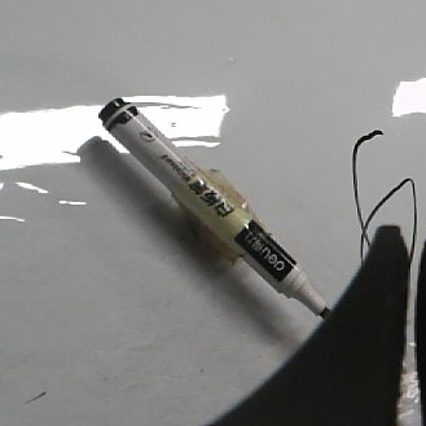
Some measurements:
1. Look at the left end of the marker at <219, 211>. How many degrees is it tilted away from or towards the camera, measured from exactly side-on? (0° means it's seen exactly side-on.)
4° away
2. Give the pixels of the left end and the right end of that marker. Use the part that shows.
<104, 106> and <328, 312>
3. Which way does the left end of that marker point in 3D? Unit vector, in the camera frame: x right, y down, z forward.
(-0.72, -0.69, 0.06)
